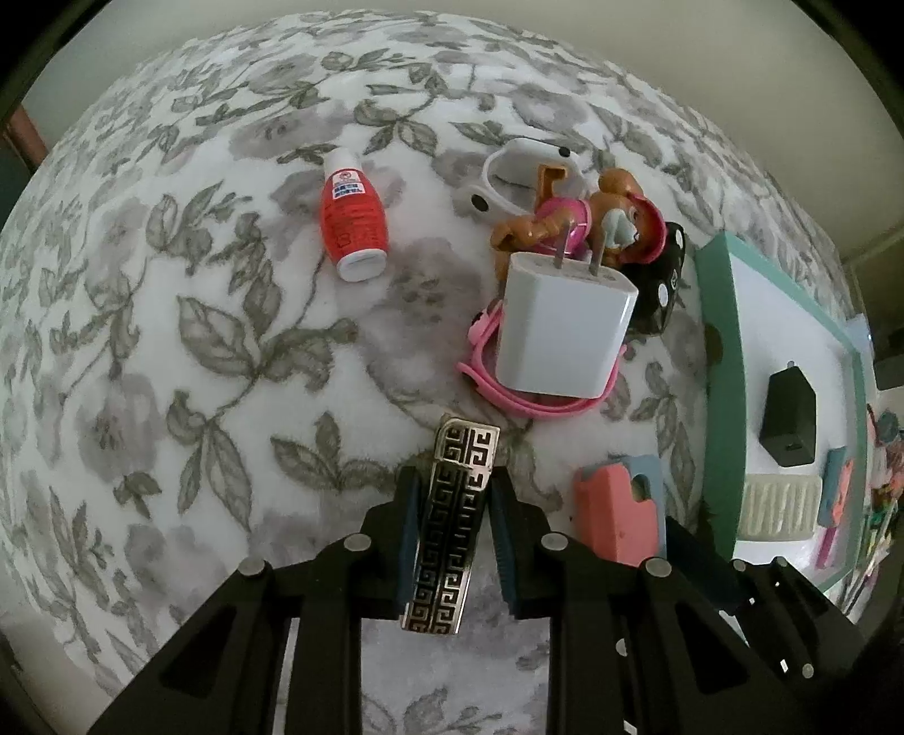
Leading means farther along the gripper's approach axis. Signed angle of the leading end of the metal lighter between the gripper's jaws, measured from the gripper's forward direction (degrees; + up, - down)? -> 68
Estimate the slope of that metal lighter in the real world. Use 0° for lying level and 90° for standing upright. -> 4°
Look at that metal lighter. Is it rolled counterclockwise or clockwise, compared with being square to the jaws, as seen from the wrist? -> clockwise
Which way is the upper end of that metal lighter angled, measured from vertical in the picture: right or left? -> right
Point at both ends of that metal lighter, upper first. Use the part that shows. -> (468, 419) and (430, 635)
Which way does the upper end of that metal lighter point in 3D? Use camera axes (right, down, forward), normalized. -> x=0.16, y=-0.97, z=0.18
